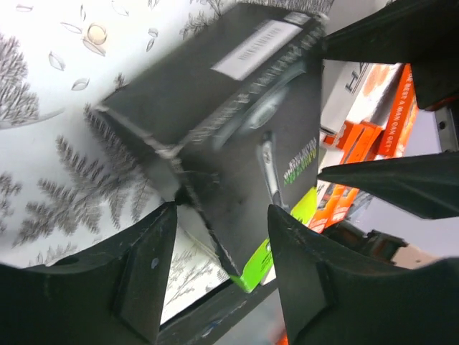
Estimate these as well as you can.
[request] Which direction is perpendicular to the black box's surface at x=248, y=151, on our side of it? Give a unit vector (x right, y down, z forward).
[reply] x=0.71, y=0.46, z=-0.54
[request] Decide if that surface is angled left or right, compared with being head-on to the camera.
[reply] Right
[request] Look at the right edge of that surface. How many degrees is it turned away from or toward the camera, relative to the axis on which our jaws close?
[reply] Away from the camera by 44°
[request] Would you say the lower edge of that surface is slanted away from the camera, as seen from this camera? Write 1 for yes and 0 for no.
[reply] 1
